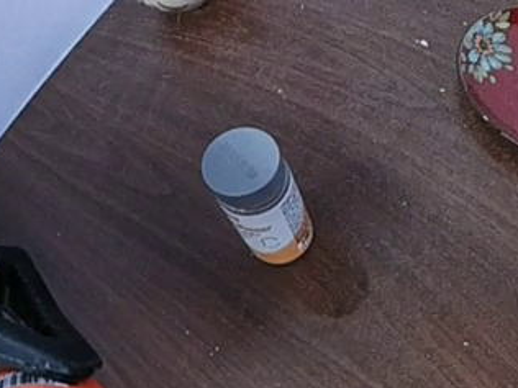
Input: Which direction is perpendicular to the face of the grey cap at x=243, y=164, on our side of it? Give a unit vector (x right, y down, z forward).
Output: (-0.27, -0.46, -0.84)
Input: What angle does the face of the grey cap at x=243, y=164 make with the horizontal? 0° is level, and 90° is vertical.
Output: 2°
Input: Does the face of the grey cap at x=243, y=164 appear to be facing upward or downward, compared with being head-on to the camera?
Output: Upward
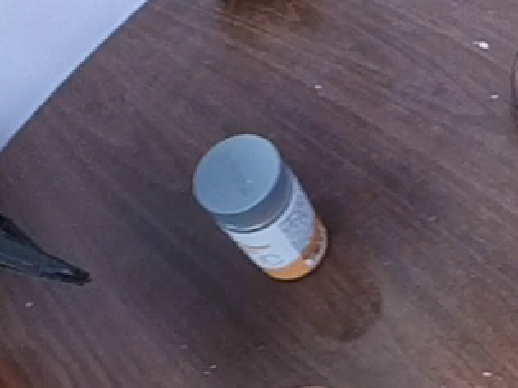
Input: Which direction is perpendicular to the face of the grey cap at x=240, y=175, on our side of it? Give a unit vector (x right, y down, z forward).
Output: (-0.35, -0.45, -0.83)
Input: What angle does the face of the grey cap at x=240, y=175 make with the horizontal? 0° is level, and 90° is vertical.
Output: 2°
